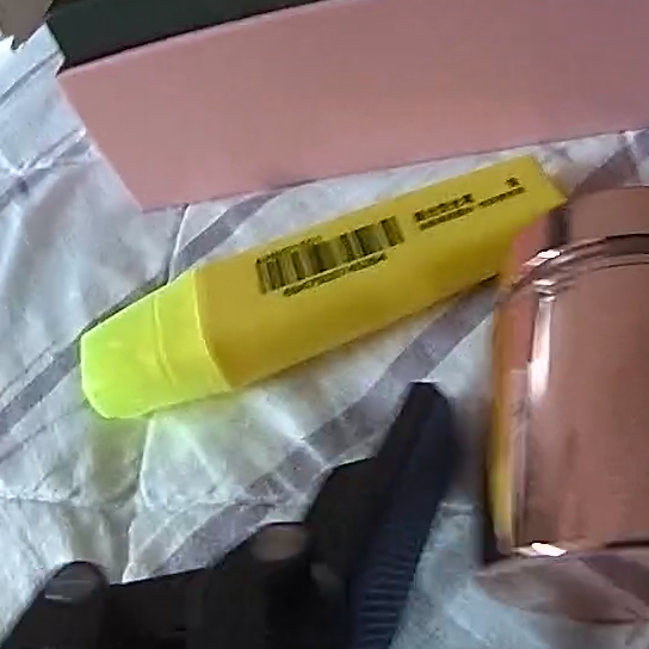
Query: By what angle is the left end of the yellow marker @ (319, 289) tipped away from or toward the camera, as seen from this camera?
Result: away by 3°
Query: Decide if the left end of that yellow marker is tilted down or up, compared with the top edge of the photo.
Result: down
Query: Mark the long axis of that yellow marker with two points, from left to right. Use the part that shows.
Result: (84, 396) and (561, 183)
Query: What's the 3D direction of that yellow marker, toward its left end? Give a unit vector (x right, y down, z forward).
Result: (-0.91, 0.41, 0.05)
